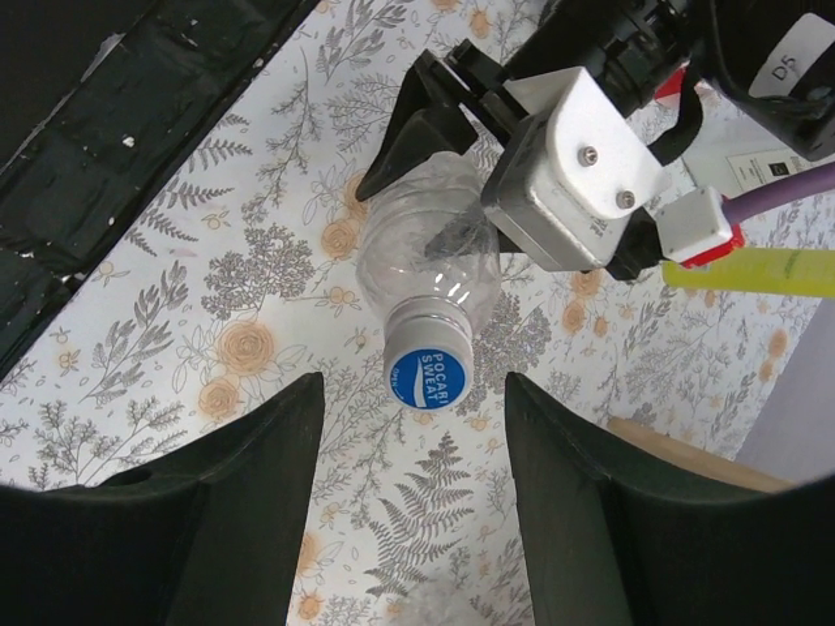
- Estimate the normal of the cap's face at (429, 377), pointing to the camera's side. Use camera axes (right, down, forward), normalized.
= x=0.02, y=0.44, z=-0.90
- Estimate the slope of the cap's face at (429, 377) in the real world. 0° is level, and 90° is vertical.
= 30°.
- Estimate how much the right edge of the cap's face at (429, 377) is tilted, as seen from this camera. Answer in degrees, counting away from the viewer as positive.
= 3
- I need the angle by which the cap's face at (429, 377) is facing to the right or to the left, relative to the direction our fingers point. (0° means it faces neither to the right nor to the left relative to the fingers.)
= 2° right.
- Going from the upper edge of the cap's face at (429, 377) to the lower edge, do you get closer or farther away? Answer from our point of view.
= Farther away.
